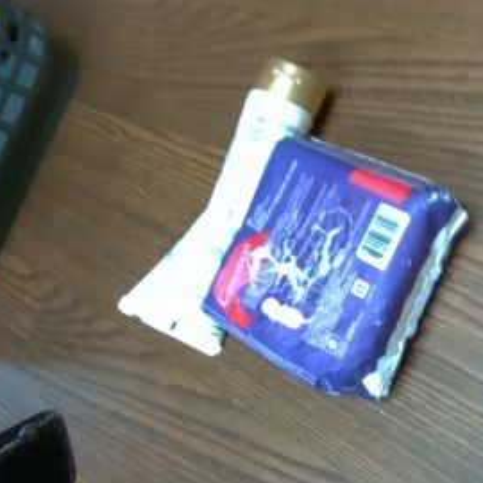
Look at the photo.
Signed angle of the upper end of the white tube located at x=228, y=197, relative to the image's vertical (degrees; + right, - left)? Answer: 28
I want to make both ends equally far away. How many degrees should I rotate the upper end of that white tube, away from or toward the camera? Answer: turn it 9° away from the camera
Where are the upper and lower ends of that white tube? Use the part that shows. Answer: x=299, y=67 and x=157, y=331
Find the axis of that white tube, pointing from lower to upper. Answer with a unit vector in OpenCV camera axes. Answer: [0.46, -0.86, -0.20]
